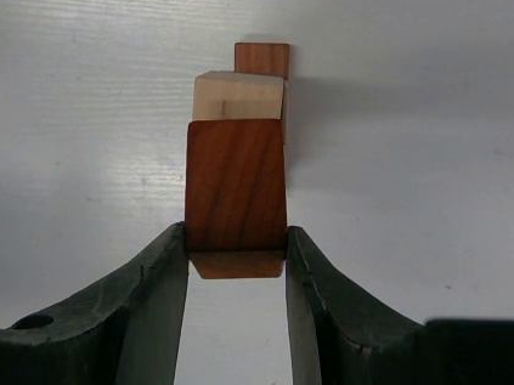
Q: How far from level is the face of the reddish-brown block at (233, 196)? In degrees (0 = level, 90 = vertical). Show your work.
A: Normal (right, down, forward): [0.02, -0.27, -0.96]
Up: [-0.07, 0.31, -0.95]
Result: 34°
